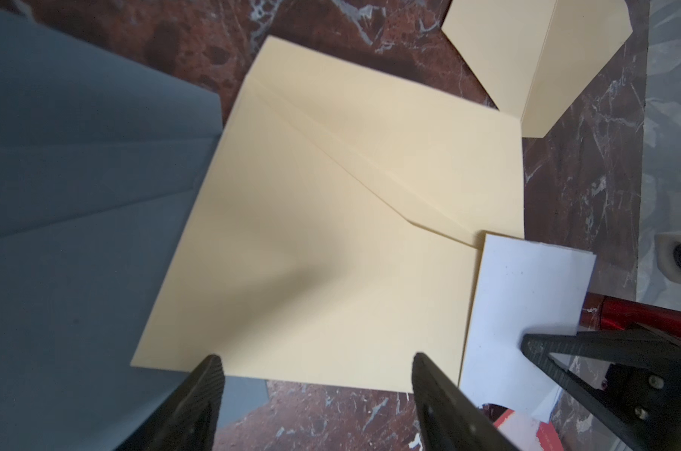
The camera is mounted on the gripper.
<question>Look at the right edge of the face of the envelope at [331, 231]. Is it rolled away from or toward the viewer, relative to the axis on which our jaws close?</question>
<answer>away</answer>
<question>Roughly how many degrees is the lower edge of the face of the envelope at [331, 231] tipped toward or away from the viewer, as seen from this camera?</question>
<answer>5° away</answer>
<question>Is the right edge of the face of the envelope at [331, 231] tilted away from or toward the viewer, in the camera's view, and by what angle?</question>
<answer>29° away</answer>
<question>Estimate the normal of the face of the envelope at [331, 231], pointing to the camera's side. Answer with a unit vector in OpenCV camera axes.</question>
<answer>[0.52, 0.05, -0.85]</answer>
